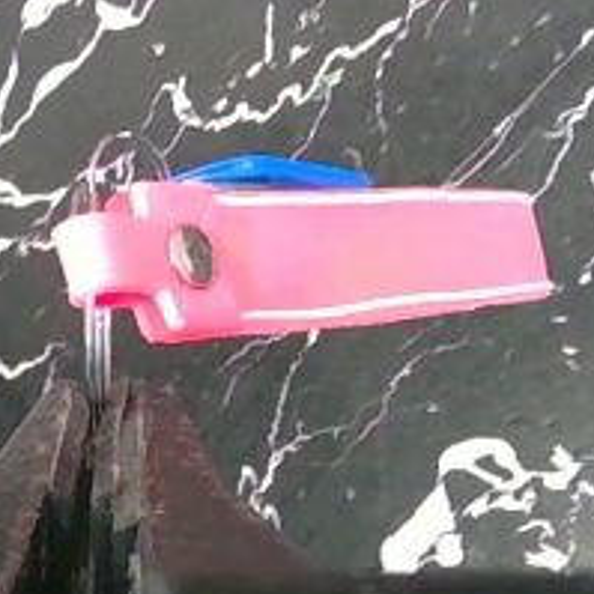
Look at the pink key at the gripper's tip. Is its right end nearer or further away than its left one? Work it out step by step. Ends: right (549,248); left (58,267)
Axis, left to right (right, down, forward): x=0.67, y=-0.05, z=0.74
Result: Further away
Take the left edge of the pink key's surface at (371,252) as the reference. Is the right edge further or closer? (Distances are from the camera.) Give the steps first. Normal (right, down, forward): x=0.69, y=-0.19, z=-0.70
Result: Further
